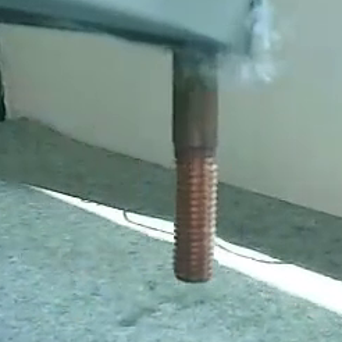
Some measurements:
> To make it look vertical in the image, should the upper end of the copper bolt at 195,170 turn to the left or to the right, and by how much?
0 degrees.
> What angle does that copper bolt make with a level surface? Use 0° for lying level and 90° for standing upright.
82 degrees.
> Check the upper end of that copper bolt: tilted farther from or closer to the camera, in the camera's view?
Closer to the camera.
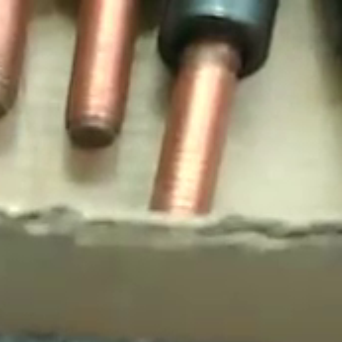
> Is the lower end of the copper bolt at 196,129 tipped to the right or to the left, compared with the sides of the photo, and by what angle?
12 degrees to the left.
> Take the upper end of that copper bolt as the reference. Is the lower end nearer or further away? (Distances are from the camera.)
Nearer.
